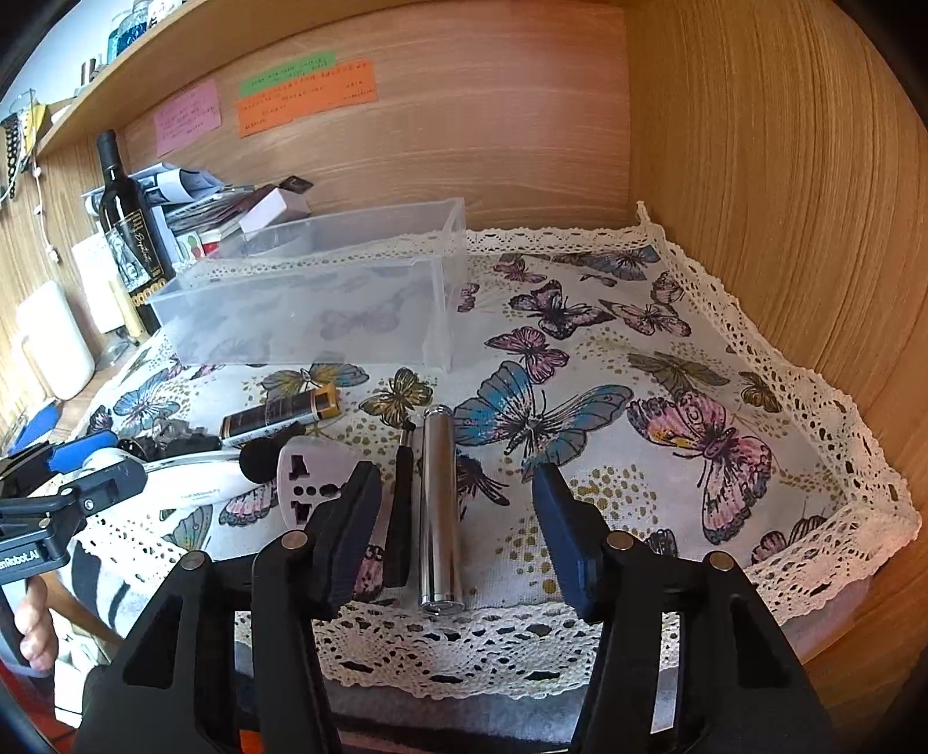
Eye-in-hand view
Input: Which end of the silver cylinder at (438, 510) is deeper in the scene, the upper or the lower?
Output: Upper
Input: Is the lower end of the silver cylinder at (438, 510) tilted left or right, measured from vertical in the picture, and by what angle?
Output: Left by 1 degree
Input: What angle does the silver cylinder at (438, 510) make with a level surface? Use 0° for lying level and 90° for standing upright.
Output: 3 degrees
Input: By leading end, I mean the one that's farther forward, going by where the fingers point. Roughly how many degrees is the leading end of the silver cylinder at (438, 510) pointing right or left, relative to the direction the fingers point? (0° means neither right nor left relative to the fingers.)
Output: Left by 1 degree
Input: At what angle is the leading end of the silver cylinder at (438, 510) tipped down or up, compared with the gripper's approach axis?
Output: Up by 22 degrees
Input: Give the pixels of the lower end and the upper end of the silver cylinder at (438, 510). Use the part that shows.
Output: (438, 614) and (440, 405)
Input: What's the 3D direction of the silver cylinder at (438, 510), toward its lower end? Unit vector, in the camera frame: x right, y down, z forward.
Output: (0.04, 0.58, -0.81)
